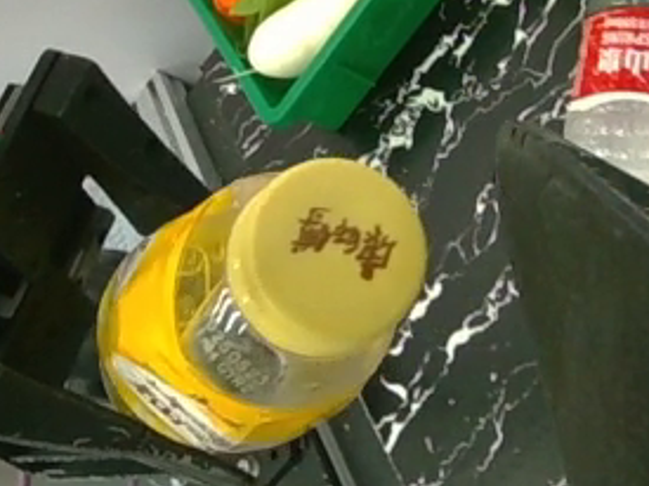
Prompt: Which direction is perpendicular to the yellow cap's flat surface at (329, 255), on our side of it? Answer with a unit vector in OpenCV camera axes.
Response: (0.25, -0.07, -0.97)

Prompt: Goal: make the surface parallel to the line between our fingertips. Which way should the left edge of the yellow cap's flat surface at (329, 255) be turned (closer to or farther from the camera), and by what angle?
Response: Turn it farther from the camera by 10 deg

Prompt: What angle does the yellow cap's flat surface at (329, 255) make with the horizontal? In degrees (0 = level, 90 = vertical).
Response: 60 deg

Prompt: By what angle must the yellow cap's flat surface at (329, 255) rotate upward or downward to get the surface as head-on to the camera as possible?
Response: Turn it down by 4 deg

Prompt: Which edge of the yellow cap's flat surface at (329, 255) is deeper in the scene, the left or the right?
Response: Right

